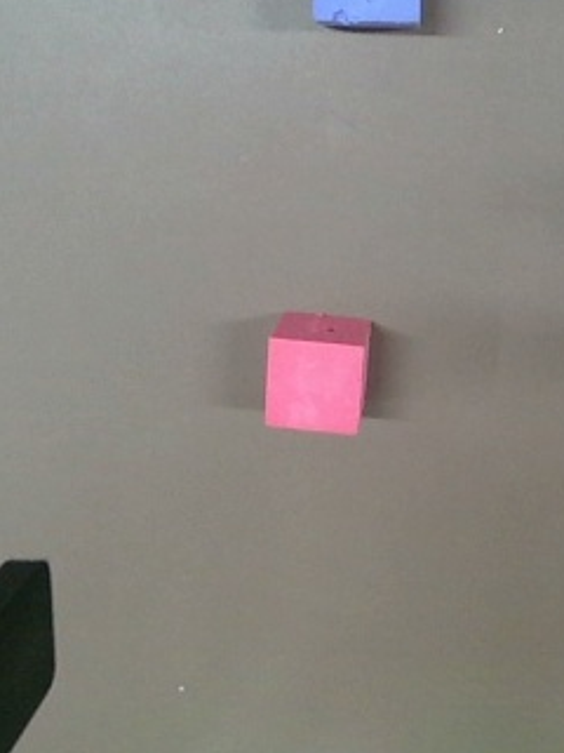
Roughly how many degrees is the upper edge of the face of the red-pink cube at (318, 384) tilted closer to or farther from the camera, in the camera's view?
20° closer to the camera.
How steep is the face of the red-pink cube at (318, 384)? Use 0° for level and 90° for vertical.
0°.
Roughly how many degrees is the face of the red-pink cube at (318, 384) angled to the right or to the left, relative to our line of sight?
7° to the left.
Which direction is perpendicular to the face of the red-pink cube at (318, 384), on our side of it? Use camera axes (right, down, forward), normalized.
[-0.16, 0.33, -0.93]
